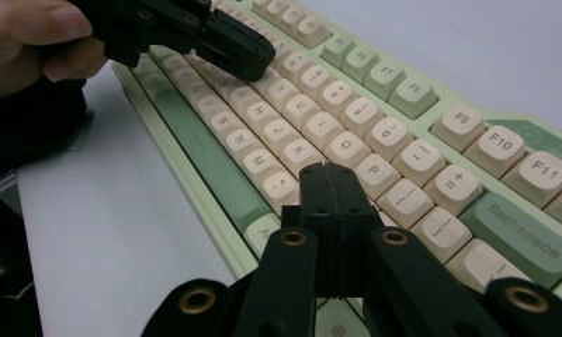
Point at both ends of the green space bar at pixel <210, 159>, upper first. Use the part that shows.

<160, 90> and <256, 222>

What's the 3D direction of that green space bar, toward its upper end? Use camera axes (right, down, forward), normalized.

[-0.56, -0.62, 0.54]

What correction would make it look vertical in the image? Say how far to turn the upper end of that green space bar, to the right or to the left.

turn it right by 36°

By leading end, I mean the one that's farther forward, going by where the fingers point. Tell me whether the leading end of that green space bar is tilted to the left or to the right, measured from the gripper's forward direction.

left

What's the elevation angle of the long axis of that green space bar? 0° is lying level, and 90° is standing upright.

1°

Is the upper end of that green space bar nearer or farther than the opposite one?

farther

